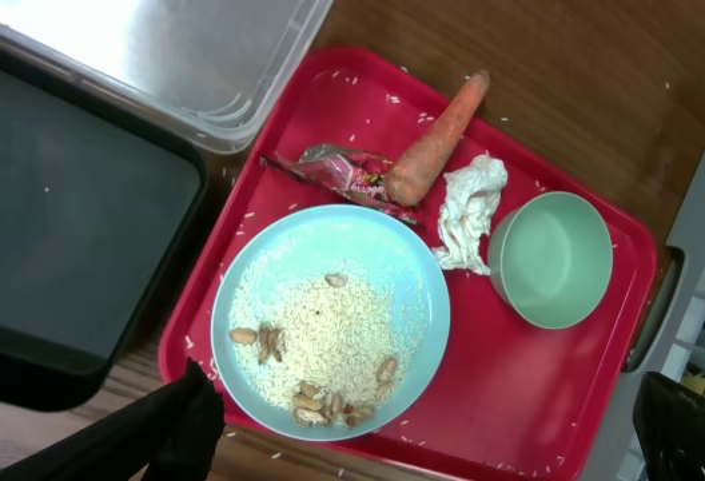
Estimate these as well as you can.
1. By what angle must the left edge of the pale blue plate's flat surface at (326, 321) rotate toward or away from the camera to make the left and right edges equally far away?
turn it away from the camera by 8 deg
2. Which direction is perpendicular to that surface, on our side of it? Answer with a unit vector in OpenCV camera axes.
[0.19, 0.02, -0.98]
